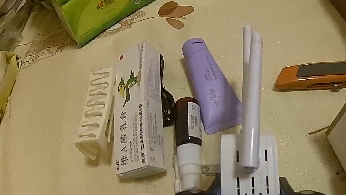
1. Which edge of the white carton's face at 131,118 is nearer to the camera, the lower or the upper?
Lower.
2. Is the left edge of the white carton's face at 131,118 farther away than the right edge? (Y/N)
Y
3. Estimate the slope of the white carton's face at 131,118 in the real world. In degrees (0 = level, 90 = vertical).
23 degrees.
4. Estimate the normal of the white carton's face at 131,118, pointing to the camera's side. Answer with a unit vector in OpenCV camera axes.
(-0.54, -0.38, -0.75)
